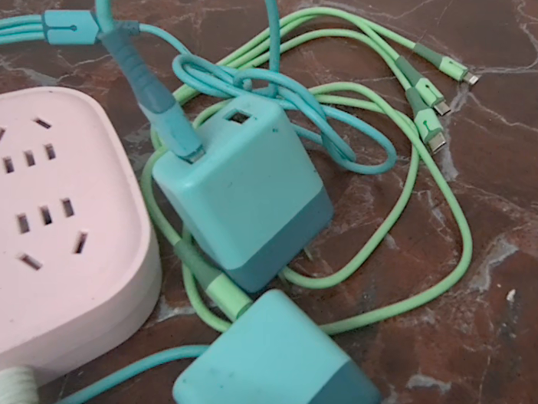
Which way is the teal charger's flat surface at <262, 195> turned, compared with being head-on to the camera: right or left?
right
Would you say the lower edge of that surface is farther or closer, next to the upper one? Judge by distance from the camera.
farther
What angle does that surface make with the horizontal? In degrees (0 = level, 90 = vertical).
59°
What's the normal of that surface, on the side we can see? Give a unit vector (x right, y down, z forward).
(0.49, 0.24, -0.83)
